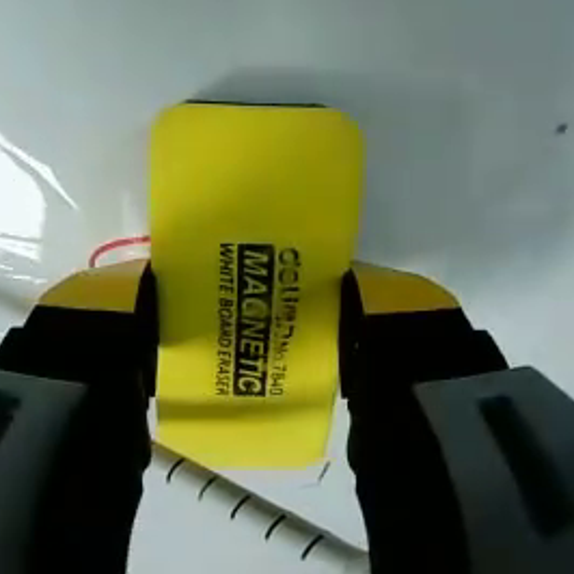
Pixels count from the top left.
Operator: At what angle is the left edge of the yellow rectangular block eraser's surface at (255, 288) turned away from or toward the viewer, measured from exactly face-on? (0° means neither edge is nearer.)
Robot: Toward the viewer by 1 degree
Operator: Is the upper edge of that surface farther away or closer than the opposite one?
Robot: Closer
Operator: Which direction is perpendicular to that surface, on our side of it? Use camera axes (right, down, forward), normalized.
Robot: (0.08, 0.35, -0.93)
